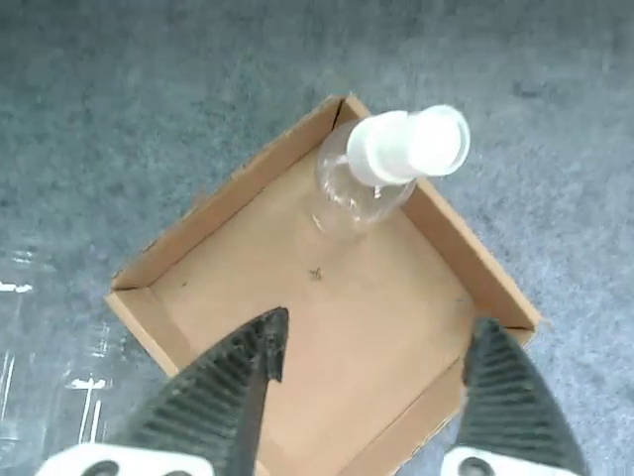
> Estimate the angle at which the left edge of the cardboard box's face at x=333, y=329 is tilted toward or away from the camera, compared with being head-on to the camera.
toward the camera by 5°
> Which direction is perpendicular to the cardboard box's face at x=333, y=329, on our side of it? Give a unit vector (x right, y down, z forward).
[0.05, -0.09, -0.99]
